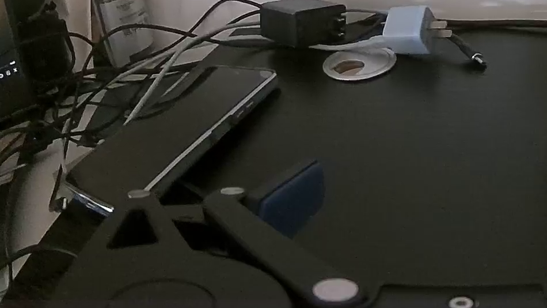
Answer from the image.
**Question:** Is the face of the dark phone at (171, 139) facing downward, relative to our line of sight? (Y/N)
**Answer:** N

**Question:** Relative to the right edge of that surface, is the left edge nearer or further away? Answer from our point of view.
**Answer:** Further away

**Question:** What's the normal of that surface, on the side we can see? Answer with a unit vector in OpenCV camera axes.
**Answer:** (-0.23, -0.82, -0.53)

